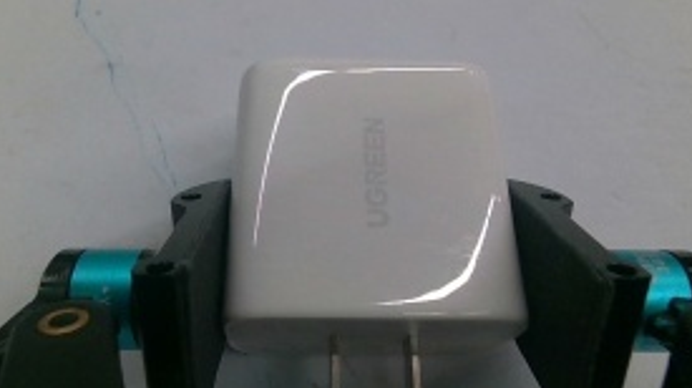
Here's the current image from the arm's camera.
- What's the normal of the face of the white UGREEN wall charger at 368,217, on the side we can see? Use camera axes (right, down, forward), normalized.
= x=0.05, y=-0.45, z=-0.89
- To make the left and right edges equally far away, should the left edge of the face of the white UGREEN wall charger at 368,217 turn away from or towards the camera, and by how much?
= Turn it 6° away from the camera
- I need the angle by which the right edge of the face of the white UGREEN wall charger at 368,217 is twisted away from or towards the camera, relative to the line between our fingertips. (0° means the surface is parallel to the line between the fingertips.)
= 0°
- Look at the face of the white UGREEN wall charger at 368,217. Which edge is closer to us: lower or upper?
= The lower edge
